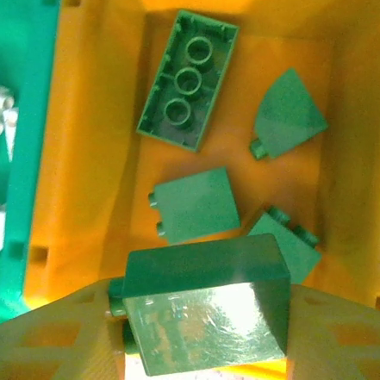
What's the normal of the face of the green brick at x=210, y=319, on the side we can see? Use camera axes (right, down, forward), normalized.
x=0.00, y=0.38, z=-0.92

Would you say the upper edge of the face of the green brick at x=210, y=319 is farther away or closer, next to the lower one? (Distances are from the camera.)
Closer.

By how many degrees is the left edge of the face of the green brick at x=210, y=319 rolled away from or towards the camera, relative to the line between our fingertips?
2° towards.

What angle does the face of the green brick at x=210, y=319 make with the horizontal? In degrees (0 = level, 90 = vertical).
23°.

